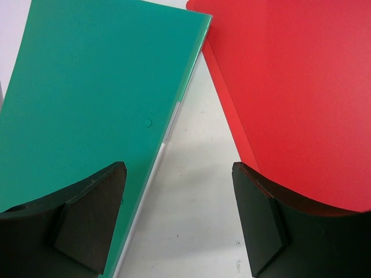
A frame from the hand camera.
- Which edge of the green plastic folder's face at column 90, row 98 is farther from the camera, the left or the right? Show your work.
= Normal (right, down, forward): [-0.29, -0.02, -0.96]
Result: left
